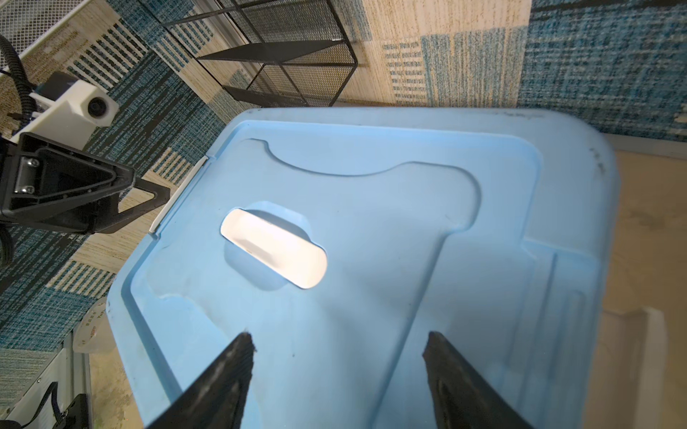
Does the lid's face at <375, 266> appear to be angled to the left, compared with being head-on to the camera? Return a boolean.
true
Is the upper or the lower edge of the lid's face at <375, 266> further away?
upper
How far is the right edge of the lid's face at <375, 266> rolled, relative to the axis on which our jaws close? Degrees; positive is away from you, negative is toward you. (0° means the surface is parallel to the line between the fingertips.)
-27
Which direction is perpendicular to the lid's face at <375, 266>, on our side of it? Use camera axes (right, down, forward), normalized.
x=-0.43, y=-0.48, z=-0.77
